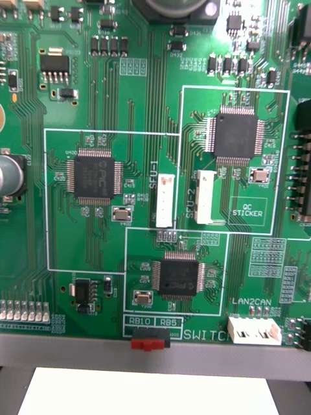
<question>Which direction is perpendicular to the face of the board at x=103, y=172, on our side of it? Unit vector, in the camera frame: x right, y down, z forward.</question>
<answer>(-0.01, 0.17, -0.99)</answer>
